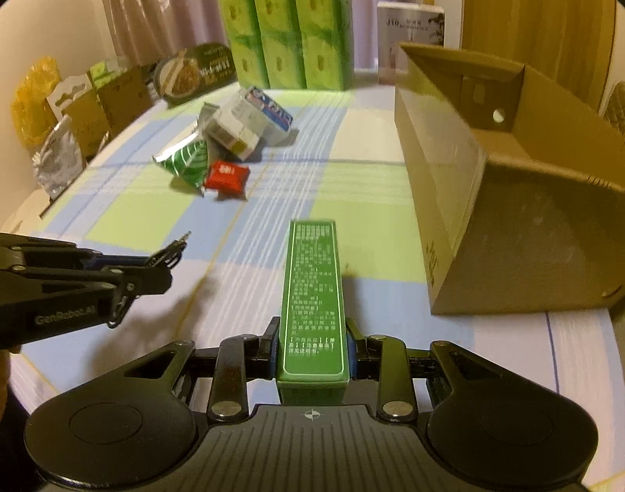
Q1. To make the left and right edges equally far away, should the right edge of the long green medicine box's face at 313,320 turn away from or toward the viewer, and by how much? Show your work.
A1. Normal (right, down, forward): (-0.02, -0.69, -0.73)
Result: Turn it away from the viewer by 1°

